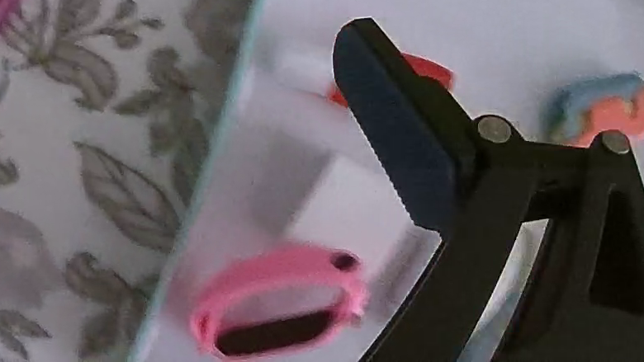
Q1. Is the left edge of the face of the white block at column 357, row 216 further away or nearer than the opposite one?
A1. nearer

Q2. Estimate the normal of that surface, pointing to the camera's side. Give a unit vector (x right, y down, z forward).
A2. [0.28, 0.04, -0.96]

